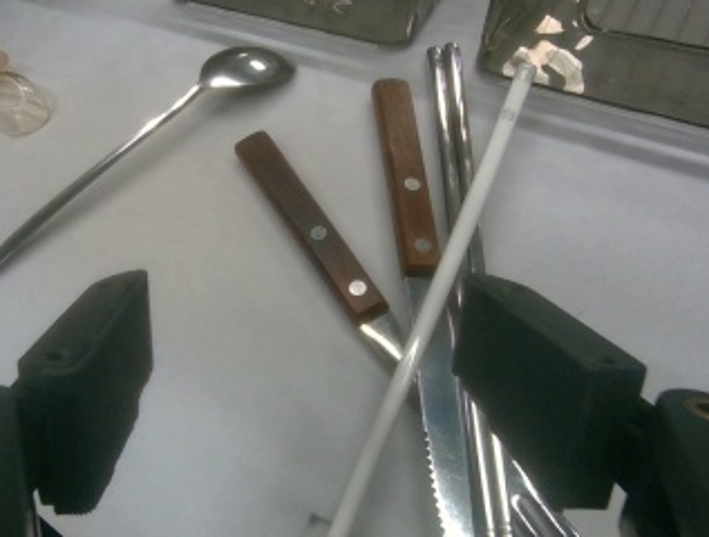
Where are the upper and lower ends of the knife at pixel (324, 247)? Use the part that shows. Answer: (246, 137) and (404, 360)
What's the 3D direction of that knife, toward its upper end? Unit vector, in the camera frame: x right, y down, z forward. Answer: [-0.53, -0.75, 0.39]
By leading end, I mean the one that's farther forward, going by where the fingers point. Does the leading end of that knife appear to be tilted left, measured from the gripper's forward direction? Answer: Yes
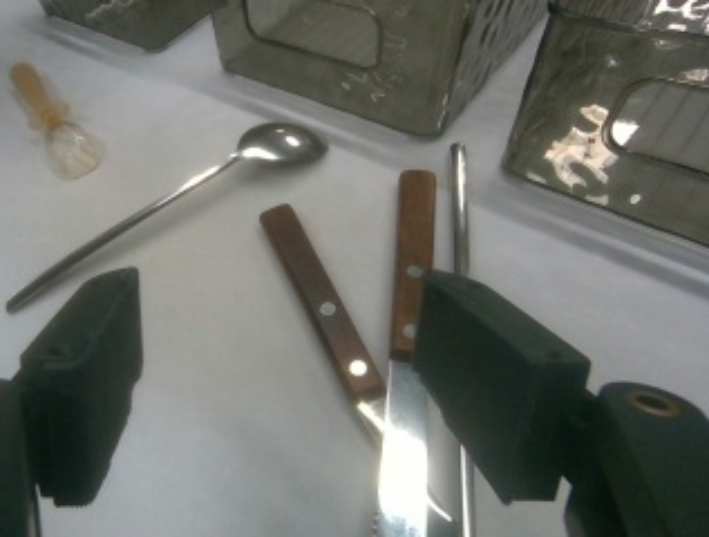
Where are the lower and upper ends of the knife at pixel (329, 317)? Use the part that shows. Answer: (389, 435) and (273, 208)
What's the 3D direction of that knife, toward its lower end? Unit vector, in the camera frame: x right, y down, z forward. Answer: [0.43, 0.74, -0.51]
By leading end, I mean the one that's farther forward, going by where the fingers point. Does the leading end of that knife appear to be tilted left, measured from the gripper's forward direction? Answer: Yes
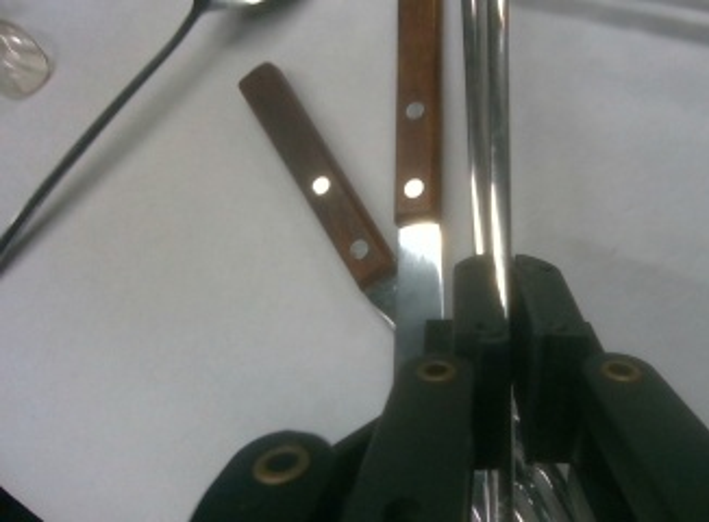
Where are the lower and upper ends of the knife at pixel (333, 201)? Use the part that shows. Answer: (402, 319) and (255, 68)
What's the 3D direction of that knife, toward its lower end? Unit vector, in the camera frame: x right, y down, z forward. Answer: [0.44, 0.77, -0.46]
